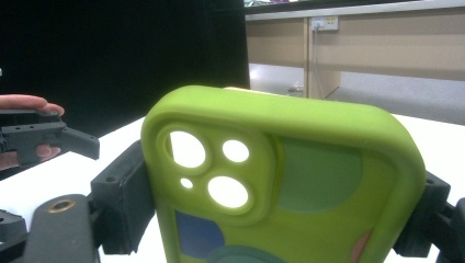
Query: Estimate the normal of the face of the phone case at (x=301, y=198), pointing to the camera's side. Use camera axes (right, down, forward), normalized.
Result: (-0.23, 0.43, -0.87)
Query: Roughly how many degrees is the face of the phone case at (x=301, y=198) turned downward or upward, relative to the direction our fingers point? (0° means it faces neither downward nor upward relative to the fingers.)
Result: Down by 9°
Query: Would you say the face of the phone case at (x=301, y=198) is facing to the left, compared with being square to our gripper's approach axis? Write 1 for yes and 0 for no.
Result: 1
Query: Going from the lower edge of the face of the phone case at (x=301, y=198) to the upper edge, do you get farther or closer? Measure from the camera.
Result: Closer
